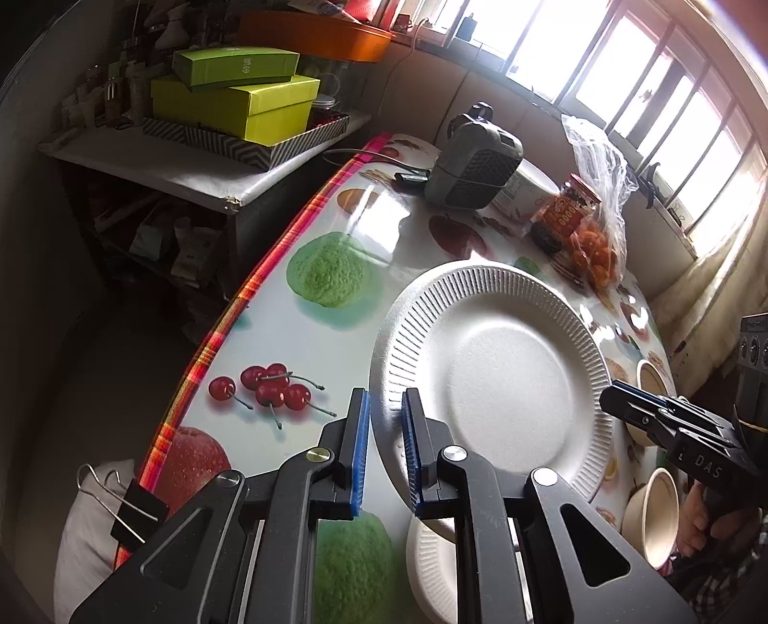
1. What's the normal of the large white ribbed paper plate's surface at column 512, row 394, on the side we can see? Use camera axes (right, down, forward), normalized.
x=0.26, y=-0.48, z=-0.84
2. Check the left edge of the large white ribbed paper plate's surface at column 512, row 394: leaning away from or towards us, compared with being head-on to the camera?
Towards us
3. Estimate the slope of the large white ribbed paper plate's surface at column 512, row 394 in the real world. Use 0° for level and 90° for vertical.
7 degrees
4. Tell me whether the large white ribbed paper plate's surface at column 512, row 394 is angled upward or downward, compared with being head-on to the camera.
Upward
